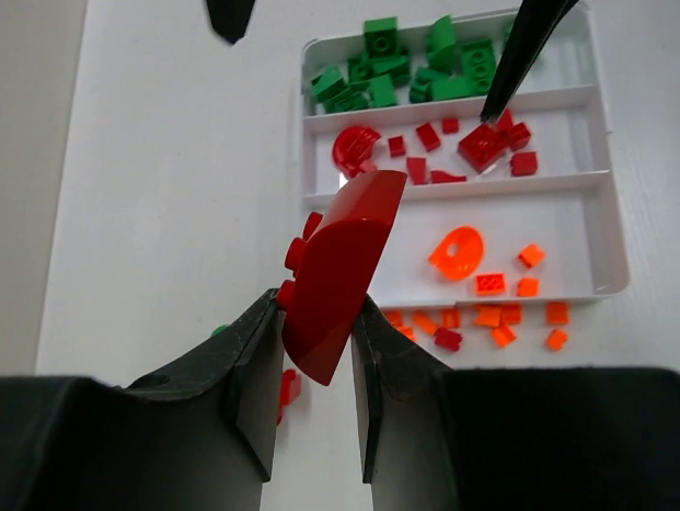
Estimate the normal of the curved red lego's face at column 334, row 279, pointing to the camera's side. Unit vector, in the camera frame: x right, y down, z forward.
[-0.15, 0.52, -0.84]
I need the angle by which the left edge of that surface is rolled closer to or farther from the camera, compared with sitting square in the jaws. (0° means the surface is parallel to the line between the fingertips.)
9° farther
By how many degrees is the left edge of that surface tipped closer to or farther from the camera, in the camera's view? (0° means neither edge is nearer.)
11° farther
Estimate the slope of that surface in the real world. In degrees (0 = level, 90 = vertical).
45°
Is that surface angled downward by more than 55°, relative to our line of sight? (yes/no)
no
